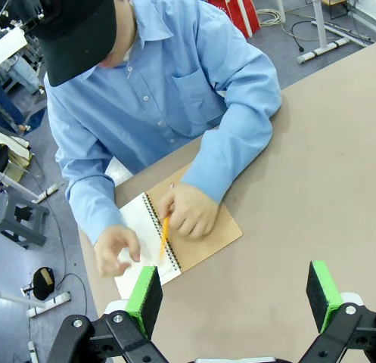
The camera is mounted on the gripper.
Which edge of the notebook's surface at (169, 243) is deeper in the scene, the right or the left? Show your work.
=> Normal (right, down, forward): x=-0.37, y=-0.44, z=-0.81
Result: Left
